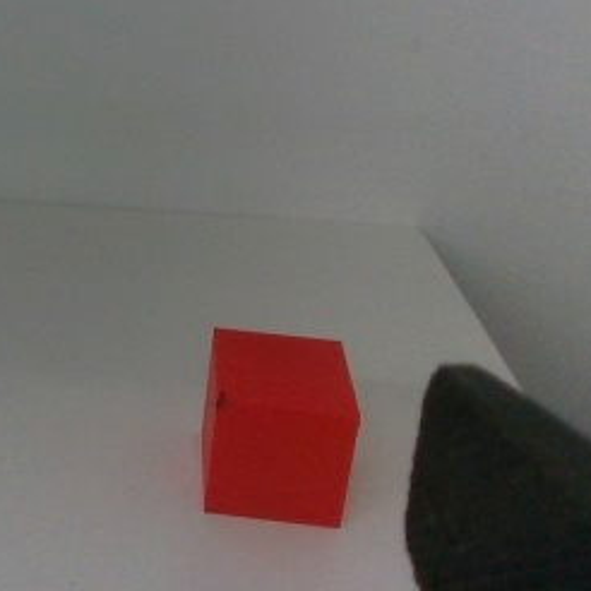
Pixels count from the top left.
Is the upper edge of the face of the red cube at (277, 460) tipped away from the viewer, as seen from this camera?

No.

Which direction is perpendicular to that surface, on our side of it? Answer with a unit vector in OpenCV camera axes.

x=0.06, y=0.51, z=-0.86

